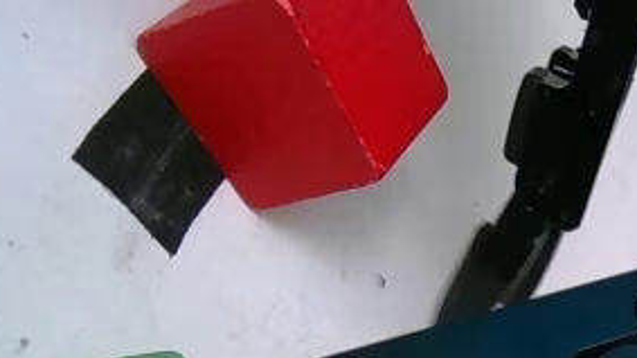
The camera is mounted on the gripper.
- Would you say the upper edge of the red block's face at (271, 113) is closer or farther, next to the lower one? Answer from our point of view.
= Closer
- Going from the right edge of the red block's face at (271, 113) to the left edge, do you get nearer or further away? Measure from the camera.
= Further away
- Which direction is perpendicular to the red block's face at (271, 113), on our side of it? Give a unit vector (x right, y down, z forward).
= [-0.46, 0.57, -0.68]
